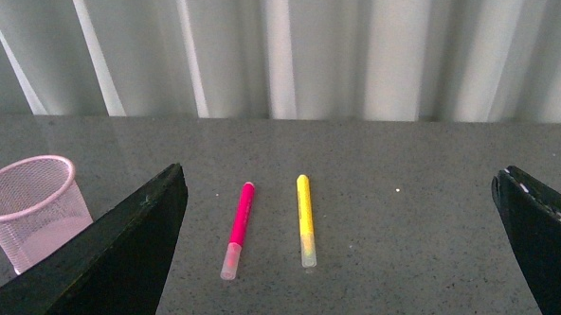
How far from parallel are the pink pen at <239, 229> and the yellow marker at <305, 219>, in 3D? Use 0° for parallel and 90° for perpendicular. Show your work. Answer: Ends: upper <250, 182>; lower <226, 280>
Axis, lower to upper (right, down, forward): [0.11, -0.66, 0.75]
Other ends: upper <303, 175>; lower <308, 267>
Other axis, lower to upper: [0.00, -0.66, 0.75]
Result: 6 degrees
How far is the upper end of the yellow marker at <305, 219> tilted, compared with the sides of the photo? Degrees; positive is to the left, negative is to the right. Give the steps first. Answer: Ends: upper <303, 175>; lower <308, 267>
Result: 4
